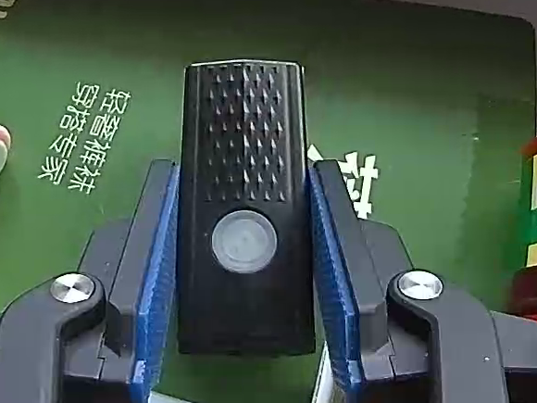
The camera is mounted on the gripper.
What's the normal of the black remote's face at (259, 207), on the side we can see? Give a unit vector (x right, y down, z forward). (0.01, -0.24, -0.97)
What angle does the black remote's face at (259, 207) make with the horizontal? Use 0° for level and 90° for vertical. 9 degrees
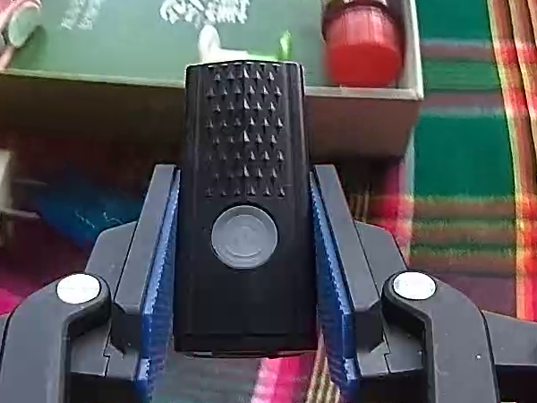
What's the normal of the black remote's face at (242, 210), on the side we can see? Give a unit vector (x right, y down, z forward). (0.11, -0.40, -0.91)
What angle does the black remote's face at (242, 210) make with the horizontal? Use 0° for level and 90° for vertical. 10 degrees
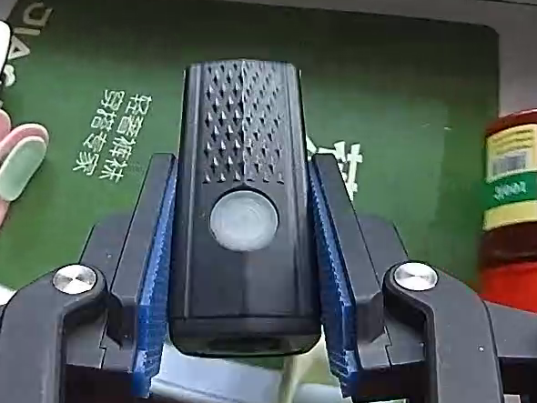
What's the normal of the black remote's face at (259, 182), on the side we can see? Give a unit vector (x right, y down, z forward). (-0.02, -0.45, -0.89)
